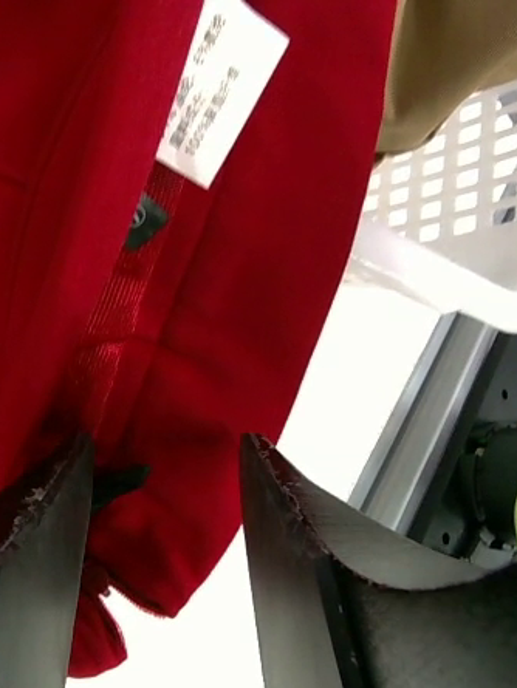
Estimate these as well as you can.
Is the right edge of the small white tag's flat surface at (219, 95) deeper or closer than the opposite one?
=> deeper
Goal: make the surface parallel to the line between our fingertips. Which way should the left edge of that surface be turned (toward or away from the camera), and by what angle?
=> turn it 17 degrees away from the camera
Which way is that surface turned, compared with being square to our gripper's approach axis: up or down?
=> up
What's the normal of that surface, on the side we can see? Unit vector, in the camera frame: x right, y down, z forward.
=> [0.42, 0.42, -0.80]
